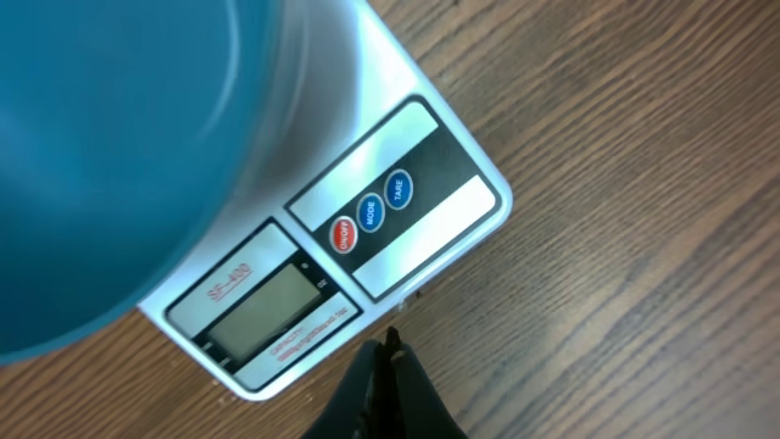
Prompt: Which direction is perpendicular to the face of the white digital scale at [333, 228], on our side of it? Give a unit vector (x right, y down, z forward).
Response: (0.00, 0.26, -0.97)

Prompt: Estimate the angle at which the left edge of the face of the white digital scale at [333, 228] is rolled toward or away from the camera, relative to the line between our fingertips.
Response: 0°

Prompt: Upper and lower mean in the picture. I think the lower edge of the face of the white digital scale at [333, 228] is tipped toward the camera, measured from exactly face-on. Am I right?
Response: no

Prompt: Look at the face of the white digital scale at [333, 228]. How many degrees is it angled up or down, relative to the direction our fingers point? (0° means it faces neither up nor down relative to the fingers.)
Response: up by 11°

